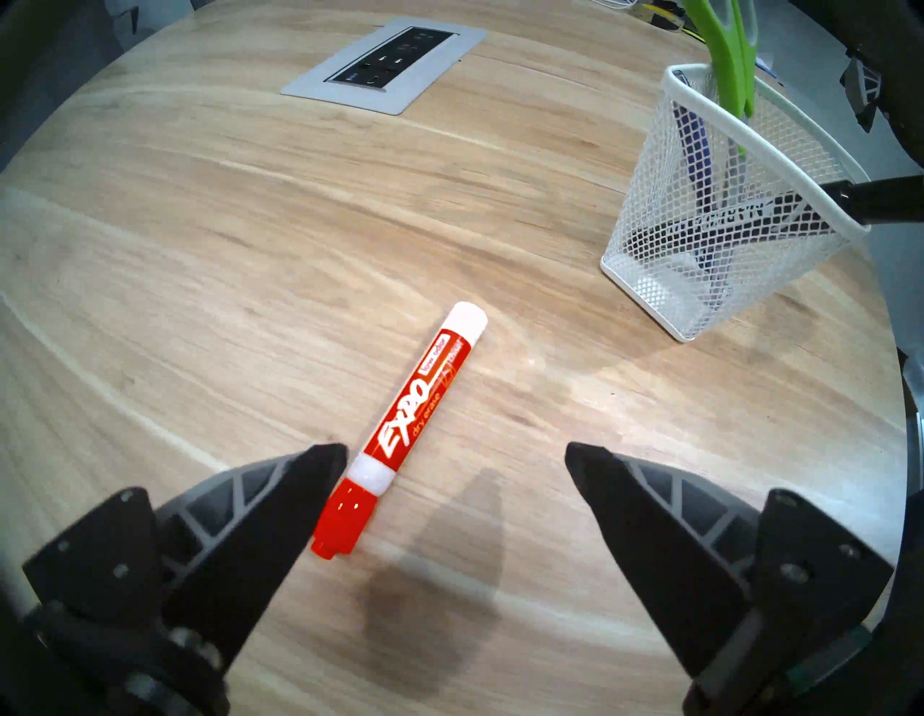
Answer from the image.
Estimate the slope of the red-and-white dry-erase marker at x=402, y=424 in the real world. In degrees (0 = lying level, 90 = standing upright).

5 degrees

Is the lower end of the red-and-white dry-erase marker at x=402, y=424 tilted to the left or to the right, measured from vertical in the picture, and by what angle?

32 degrees left

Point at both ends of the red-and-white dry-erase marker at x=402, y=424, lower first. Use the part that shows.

x=319, y=556 and x=477, y=306

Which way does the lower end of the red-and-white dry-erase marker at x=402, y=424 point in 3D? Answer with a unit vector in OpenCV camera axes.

(-0.49, 0.80, -0.35)

